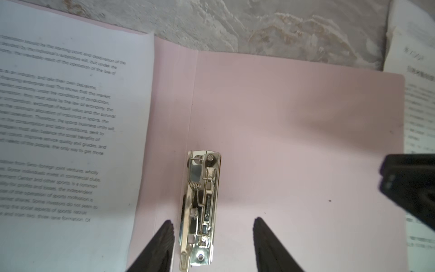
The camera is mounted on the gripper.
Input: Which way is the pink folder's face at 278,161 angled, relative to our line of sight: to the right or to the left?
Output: to the right
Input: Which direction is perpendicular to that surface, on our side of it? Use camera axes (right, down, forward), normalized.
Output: x=0.18, y=-0.15, z=-0.97
